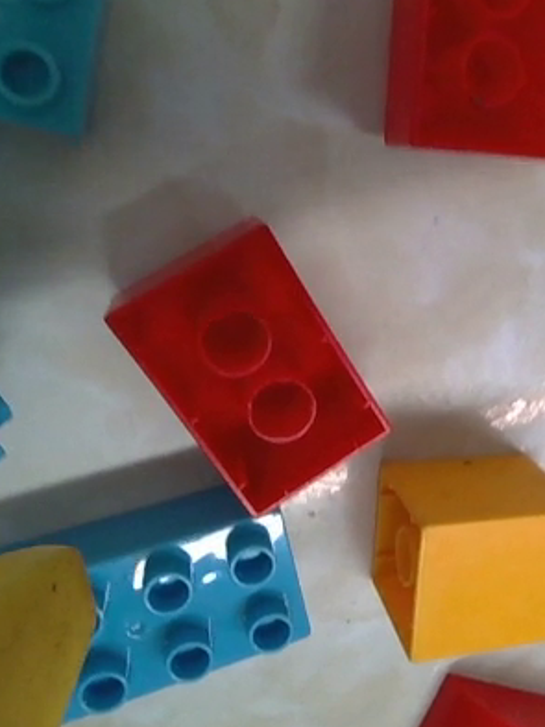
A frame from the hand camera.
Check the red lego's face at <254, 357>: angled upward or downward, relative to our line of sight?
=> downward
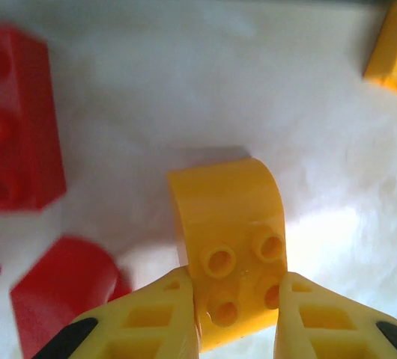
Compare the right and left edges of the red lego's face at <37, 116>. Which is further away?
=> the right edge
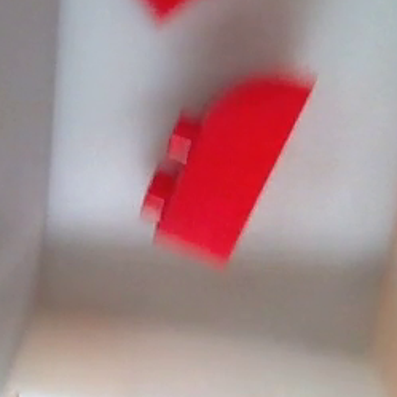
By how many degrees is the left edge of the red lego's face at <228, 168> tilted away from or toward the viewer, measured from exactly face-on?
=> 7 degrees toward the viewer
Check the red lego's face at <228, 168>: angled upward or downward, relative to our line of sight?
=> downward
